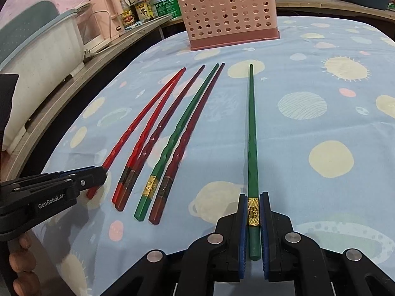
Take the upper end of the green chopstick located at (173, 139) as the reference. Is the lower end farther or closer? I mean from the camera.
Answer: Closer.
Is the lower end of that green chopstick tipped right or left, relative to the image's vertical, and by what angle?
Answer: 27° left.
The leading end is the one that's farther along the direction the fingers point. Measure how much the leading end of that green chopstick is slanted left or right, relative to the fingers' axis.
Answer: 10° right.
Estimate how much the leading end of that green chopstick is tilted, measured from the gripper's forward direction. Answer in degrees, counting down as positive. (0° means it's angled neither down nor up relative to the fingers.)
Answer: -37
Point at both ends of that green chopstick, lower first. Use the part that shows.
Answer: (138, 220) and (218, 63)
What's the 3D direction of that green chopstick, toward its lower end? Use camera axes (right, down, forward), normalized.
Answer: [-0.31, 0.76, -0.57]
